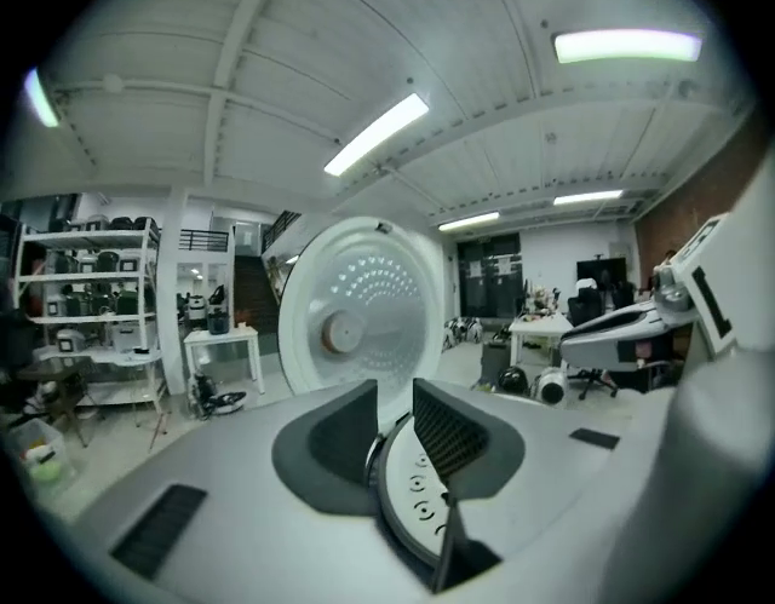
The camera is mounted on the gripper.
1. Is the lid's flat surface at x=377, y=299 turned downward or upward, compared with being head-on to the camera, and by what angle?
Up by 3 deg.
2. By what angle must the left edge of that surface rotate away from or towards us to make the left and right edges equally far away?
Turn it away from us by 44 deg.
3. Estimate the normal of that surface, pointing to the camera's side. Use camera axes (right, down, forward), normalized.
[0.73, -0.03, -0.68]
